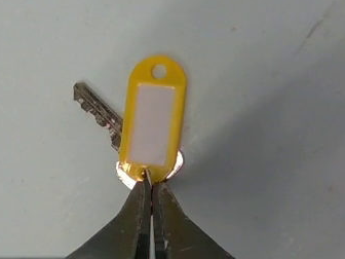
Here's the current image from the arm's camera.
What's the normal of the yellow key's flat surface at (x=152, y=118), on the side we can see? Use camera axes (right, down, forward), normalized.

[-0.12, -0.07, -0.99]

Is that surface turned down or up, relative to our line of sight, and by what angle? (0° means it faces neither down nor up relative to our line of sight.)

up by 5 degrees

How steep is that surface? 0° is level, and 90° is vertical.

3 degrees

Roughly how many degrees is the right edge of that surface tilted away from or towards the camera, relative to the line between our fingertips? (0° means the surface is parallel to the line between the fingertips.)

towards by 9 degrees

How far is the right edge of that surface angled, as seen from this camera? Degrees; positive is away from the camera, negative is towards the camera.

-10

